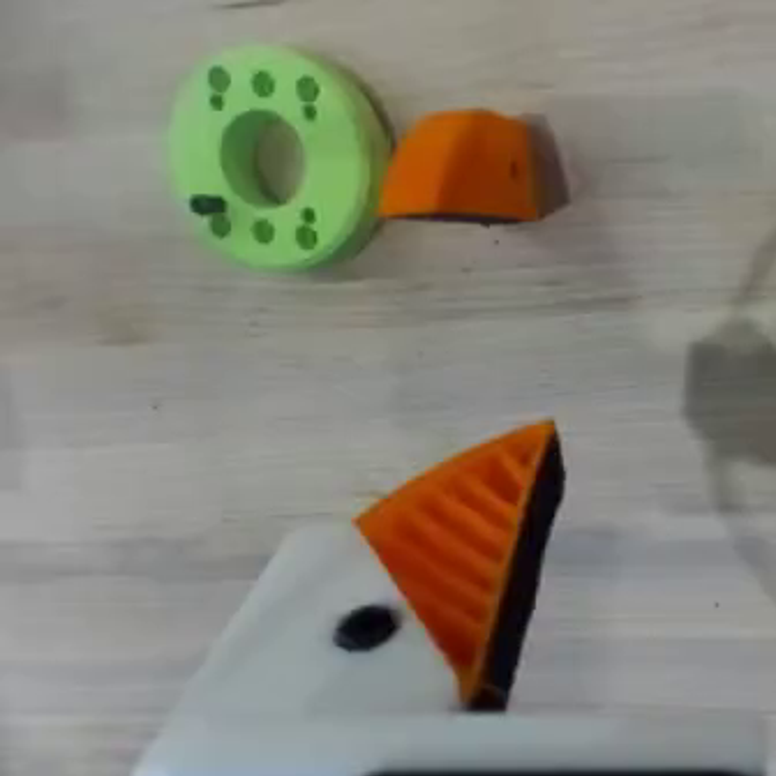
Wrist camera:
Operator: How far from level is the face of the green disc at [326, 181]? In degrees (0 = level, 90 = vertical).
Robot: 0 deg
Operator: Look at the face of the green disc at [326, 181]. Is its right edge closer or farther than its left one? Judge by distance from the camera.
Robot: Closer
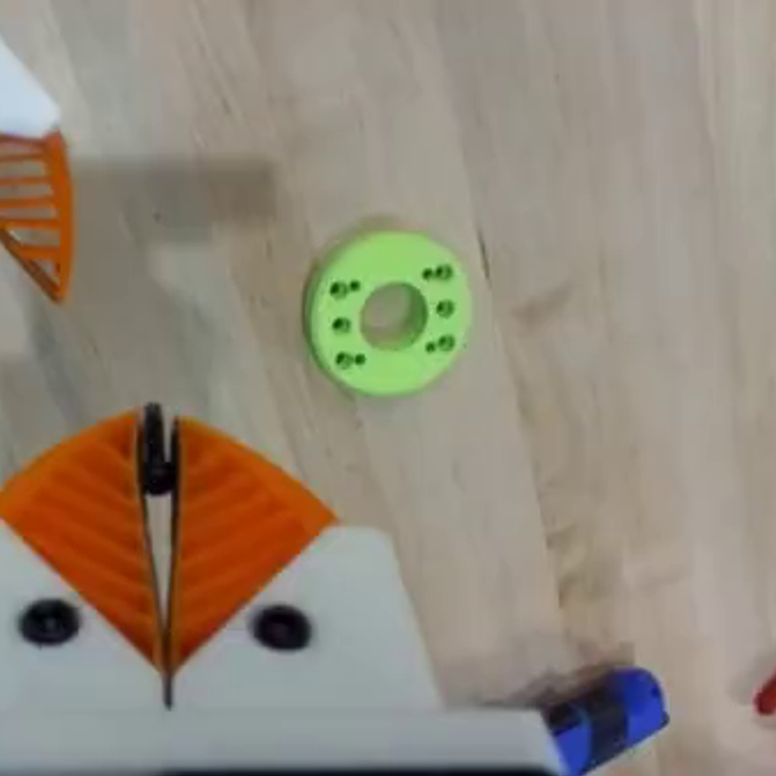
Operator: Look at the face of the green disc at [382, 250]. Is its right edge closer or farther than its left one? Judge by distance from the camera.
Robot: Farther
